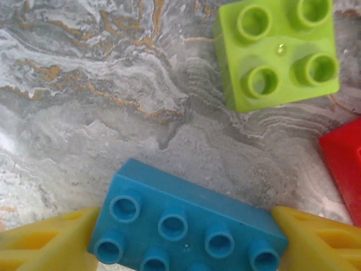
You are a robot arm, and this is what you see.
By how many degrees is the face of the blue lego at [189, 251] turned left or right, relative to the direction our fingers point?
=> 0°
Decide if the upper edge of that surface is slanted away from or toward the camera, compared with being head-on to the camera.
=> toward
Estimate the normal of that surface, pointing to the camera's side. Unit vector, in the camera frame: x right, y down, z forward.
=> (-0.02, 0.15, -0.99)
